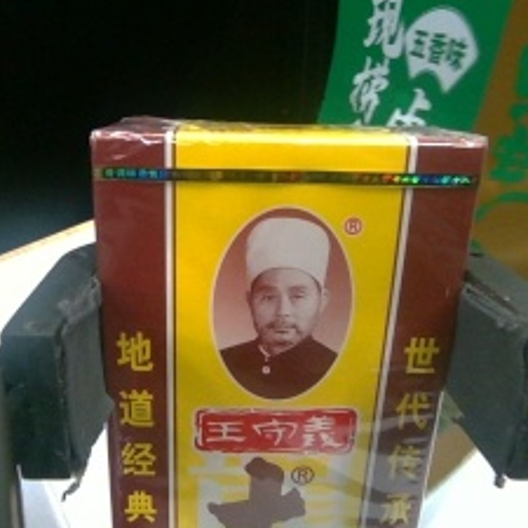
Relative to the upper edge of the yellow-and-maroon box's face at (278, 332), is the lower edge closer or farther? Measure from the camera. Farther
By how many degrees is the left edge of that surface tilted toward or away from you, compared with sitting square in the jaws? 0°
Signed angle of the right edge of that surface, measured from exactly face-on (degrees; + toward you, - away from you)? -7
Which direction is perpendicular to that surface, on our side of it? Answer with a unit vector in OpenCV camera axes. [0.09, 0.30, -0.95]
